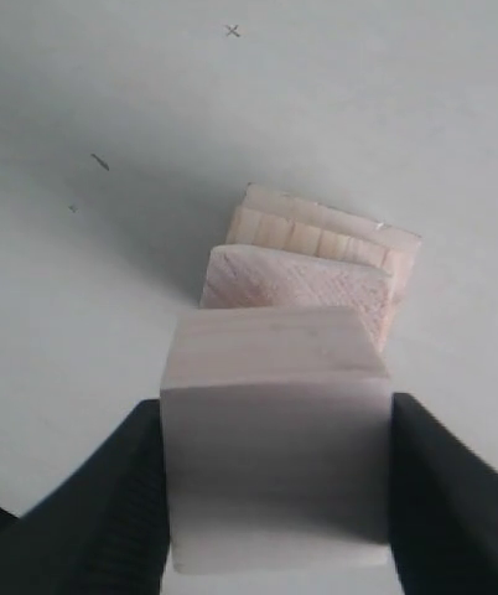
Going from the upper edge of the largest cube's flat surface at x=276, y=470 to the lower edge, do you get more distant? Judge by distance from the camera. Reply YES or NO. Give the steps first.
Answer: Normal (right, down, forward): (-0.07, 0.22, -0.97)
Result: YES
